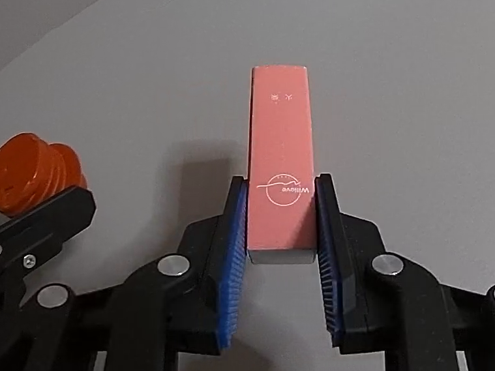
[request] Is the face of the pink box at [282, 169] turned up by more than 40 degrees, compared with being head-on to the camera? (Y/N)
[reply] N
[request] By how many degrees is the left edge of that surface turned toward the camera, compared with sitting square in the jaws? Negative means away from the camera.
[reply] -3
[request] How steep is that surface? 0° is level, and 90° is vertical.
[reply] 10 degrees
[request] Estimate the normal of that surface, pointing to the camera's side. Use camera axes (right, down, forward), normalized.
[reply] [-0.11, -0.42, -0.90]
